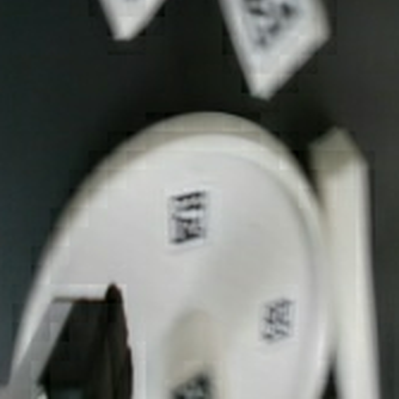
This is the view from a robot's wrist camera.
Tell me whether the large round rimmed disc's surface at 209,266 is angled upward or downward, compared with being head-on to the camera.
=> Down.
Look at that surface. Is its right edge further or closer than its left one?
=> Further.
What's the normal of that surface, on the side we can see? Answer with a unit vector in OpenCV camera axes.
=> x=0.16, y=0.51, z=-0.84
